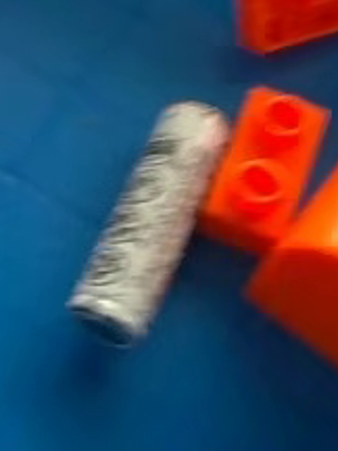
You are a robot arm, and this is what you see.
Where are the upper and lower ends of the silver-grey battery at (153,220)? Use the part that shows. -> (203,103) and (102,338)
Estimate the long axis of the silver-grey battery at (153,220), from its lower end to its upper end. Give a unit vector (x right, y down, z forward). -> [0.34, -0.82, 0.46]
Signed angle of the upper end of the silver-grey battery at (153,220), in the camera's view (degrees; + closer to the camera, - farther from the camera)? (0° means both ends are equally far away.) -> -28
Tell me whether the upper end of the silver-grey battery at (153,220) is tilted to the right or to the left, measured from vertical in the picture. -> to the right
